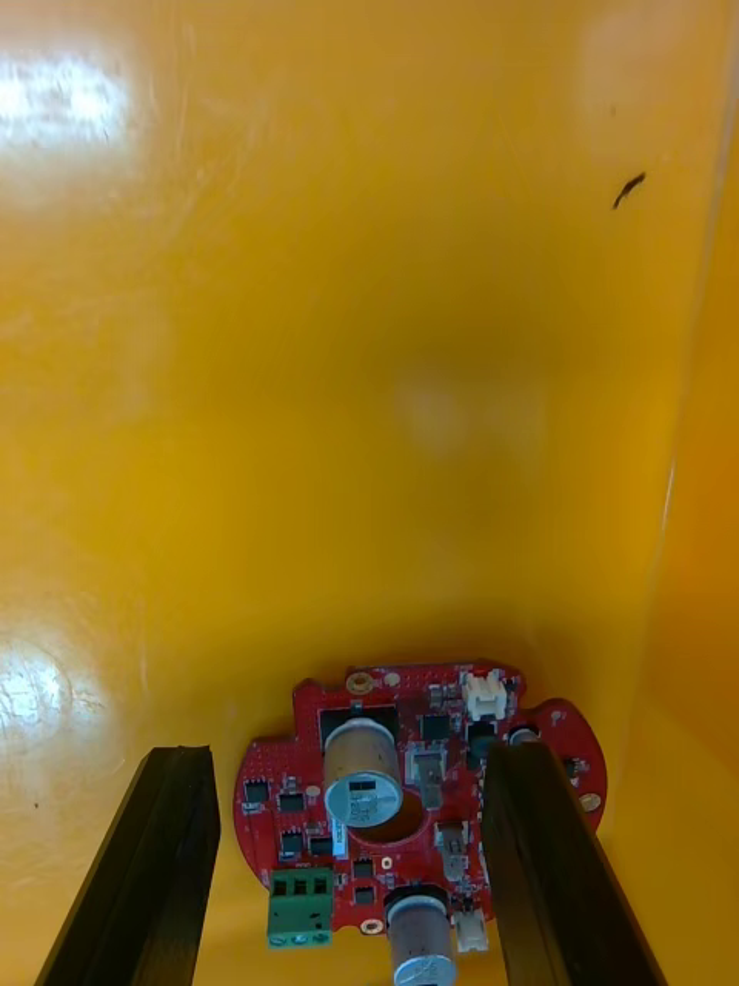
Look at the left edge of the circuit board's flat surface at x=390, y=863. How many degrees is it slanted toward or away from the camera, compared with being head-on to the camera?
5 degrees toward the camera
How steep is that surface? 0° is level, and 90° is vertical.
11 degrees
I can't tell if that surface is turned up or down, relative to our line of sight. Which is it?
down
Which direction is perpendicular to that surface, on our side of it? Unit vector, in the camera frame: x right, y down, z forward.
[0.04, 0.32, -0.95]
